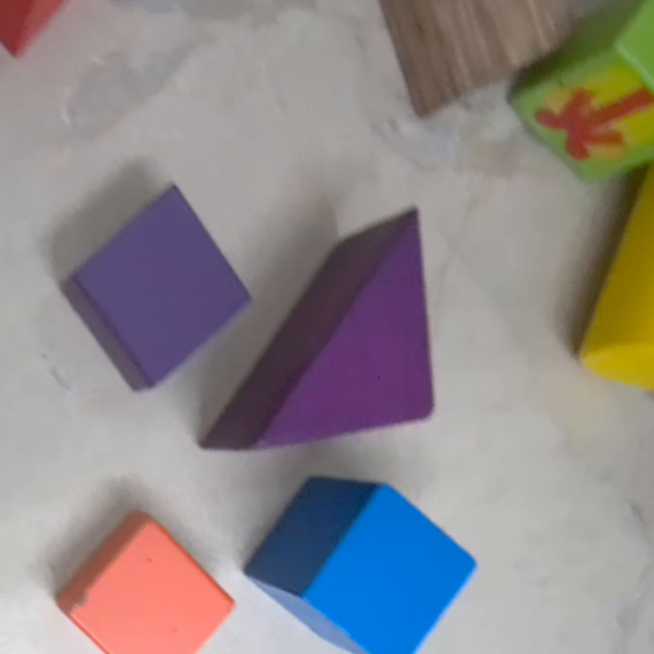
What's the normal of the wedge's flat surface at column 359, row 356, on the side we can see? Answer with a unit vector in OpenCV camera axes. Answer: x=0.47, y=-0.10, z=-0.88
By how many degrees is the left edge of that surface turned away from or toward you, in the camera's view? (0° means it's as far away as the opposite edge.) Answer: toward me by 30°
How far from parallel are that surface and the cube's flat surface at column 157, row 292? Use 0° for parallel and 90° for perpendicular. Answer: 3°
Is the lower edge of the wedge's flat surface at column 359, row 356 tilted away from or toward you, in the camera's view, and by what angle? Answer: toward me by 4°
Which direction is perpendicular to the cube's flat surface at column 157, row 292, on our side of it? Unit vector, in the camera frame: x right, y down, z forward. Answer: x=0.44, y=-0.07, z=-0.90
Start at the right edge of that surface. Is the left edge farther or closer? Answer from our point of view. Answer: closer
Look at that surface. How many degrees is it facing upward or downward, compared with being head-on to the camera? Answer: upward by 7°
